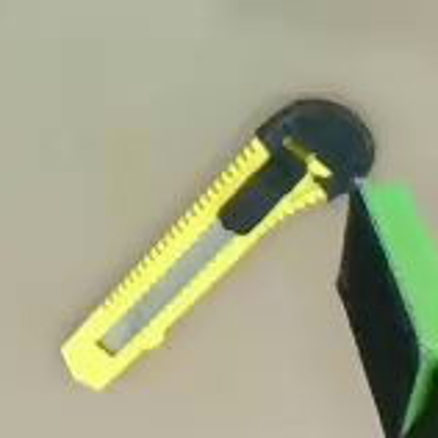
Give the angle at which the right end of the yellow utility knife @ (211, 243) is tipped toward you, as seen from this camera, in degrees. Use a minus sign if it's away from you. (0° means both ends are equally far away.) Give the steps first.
Ends: right (346, 105); left (70, 375)
Axis, left to right (right, down, forward): [0.64, -0.65, -0.41]
Result: 26
